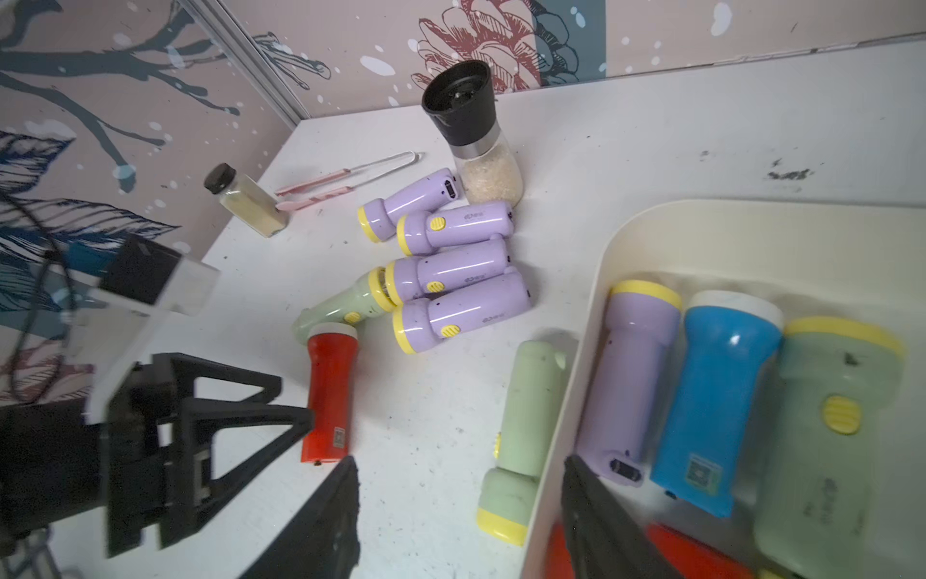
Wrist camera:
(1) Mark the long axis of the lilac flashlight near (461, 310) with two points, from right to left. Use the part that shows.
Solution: (526, 286) and (395, 335)
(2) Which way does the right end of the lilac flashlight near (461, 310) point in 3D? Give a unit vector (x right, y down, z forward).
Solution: (0.93, -0.33, -0.13)
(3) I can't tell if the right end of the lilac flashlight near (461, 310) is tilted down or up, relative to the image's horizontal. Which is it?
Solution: Up.
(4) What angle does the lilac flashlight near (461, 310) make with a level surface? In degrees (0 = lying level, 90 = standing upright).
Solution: 5°.
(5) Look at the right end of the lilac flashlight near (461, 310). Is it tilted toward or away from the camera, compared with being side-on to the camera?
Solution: Toward.
